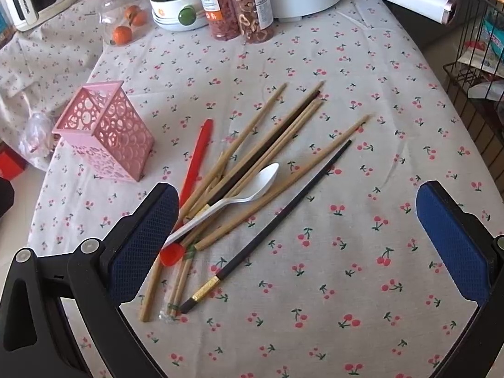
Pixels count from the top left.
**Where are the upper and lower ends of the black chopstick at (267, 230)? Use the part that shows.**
(350, 140) and (180, 312)

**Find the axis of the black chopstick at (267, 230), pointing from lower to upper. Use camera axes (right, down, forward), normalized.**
(0.71, -0.68, 0.19)

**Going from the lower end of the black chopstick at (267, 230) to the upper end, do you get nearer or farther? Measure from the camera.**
Farther

